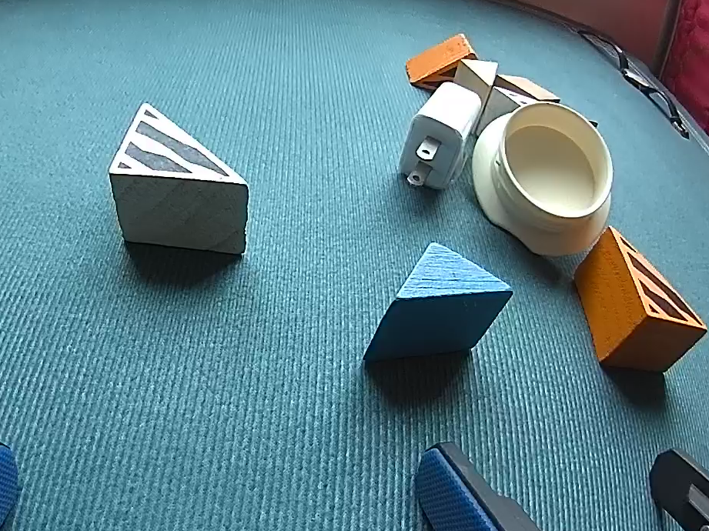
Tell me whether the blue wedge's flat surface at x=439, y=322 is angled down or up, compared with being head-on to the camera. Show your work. Normal (right, down, forward): [0.25, 0.74, -0.62]
Result: down
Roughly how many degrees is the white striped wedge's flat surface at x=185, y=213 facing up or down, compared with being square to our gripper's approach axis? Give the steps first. Normal (right, down, forward): [0.03, 0.74, -0.67]
Fingers: [-0.29, -0.18, 0.94]
Result: down by 38°
